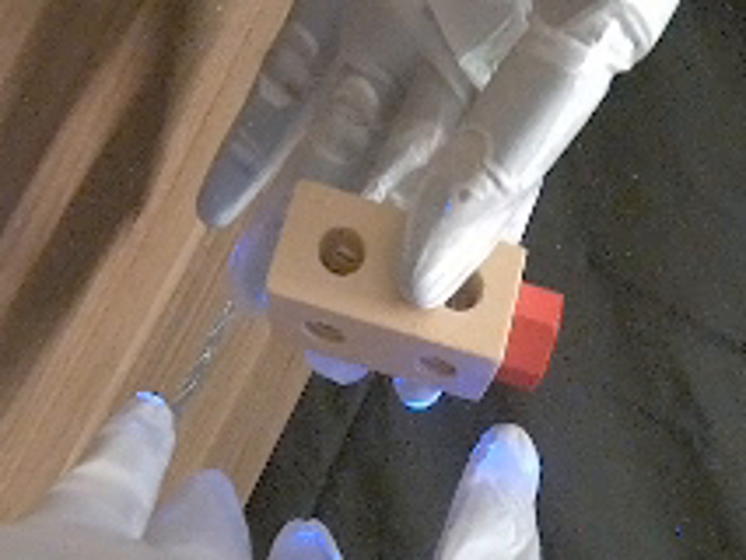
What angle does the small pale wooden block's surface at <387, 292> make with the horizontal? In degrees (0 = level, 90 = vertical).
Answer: 88°.
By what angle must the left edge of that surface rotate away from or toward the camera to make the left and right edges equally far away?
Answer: Turn it away from the camera by 1°.
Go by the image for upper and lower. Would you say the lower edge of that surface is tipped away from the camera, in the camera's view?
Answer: Nope.
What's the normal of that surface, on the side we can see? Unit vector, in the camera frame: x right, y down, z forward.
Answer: [0.00, -0.34, -0.94]
